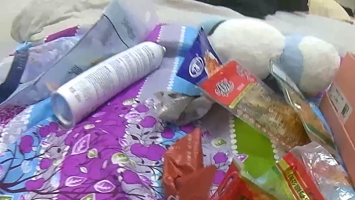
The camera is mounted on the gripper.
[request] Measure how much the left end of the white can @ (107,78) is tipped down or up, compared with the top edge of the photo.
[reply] 34° down
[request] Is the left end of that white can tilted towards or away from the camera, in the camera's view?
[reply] Towards
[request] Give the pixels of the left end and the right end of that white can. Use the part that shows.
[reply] (56,117) and (163,46)
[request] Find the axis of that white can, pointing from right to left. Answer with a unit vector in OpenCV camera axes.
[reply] x=-0.52, y=0.45, z=-0.73
